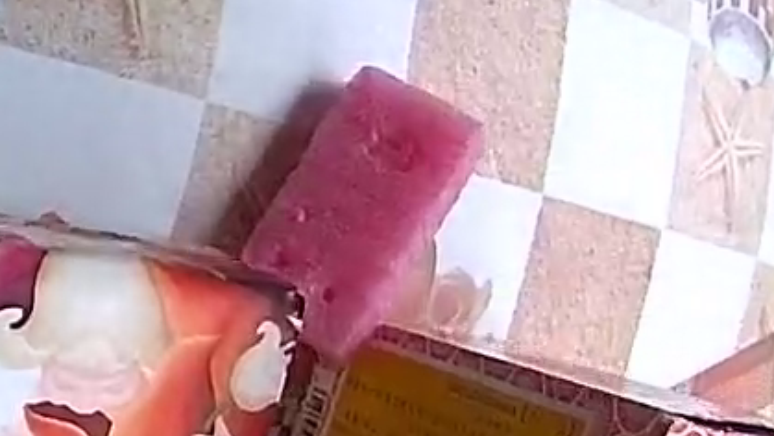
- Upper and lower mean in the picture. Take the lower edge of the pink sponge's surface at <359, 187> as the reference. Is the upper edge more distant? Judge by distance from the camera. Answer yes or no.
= Yes
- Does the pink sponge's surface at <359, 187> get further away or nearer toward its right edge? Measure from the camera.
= Nearer
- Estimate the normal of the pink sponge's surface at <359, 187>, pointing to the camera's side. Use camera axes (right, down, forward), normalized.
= x=-0.12, y=-0.36, z=-0.93
